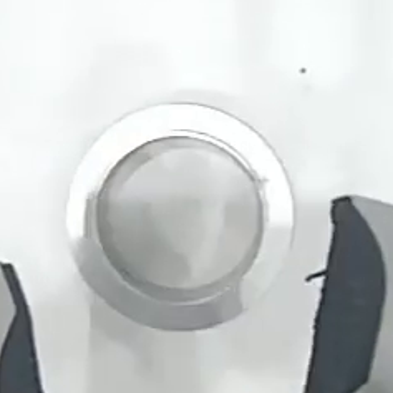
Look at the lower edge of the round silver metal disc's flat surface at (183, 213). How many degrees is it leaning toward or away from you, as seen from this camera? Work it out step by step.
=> Normal (right, down, forward): [-0.07, 0.09, -0.99]
Result: Away from me by 6 degrees
